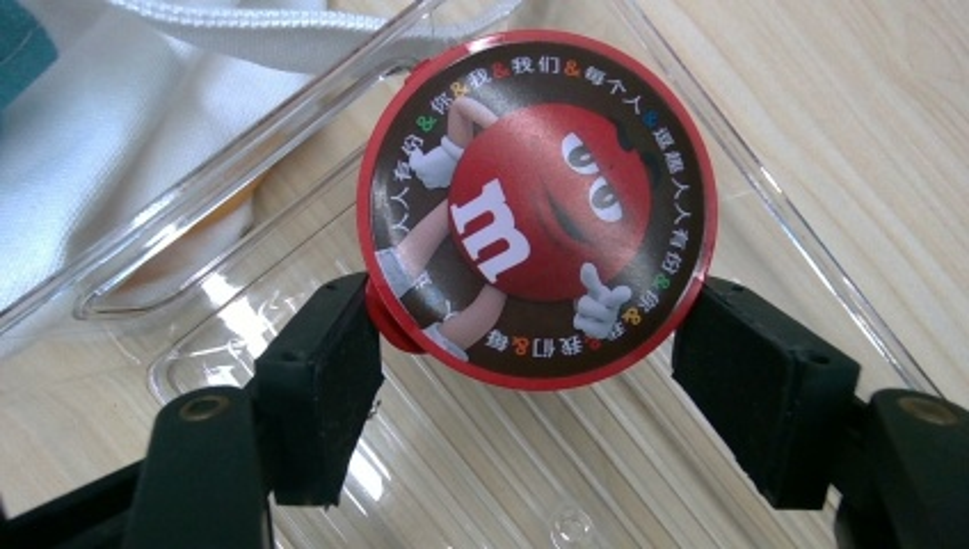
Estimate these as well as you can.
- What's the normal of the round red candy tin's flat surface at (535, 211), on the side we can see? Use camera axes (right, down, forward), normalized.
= [0.01, 0.01, -1.00]
